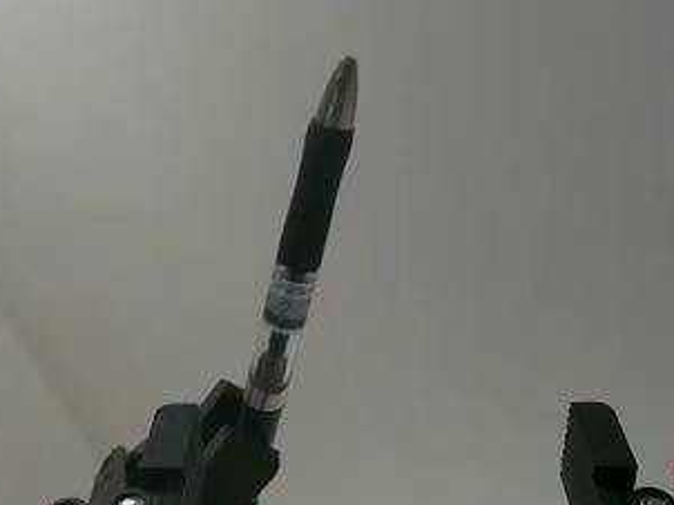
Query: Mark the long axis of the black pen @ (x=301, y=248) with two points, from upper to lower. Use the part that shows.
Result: (x=348, y=58) and (x=255, y=438)
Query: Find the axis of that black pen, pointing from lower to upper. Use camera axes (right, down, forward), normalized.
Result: x=0.23, y=-0.89, z=-0.39
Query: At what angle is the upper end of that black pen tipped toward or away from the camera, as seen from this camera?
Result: Toward by 24 degrees.
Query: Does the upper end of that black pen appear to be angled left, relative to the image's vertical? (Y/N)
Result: N
